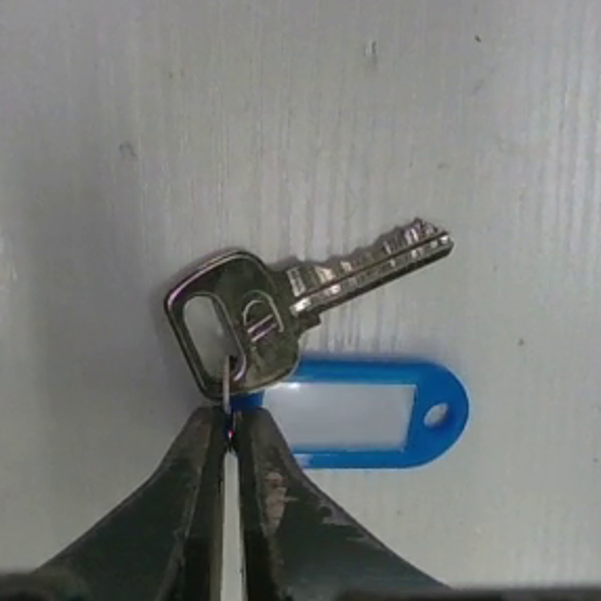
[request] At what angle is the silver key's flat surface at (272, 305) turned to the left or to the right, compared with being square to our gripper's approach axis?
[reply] right by 16 degrees
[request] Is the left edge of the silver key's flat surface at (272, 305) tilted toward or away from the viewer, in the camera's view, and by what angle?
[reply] toward by 16 degrees
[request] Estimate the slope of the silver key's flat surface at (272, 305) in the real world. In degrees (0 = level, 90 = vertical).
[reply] 5 degrees
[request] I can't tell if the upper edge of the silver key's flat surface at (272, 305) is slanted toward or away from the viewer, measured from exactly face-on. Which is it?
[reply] toward
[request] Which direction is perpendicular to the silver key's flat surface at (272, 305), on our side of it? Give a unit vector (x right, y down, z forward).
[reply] (0.29, 0.20, -0.93)
